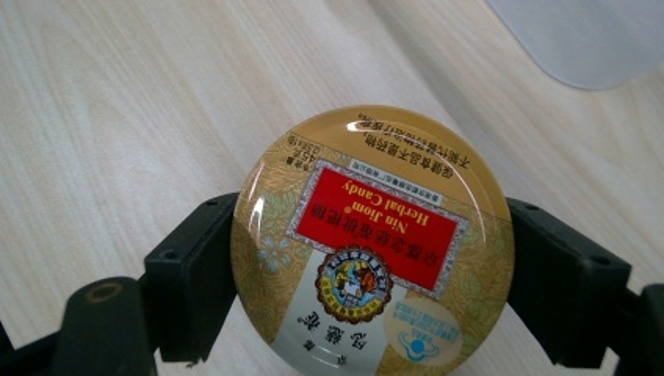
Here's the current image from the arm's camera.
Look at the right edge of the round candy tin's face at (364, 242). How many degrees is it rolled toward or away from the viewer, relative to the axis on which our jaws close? 2° toward
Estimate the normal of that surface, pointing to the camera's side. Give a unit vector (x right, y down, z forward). (-0.02, -0.07, -1.00)
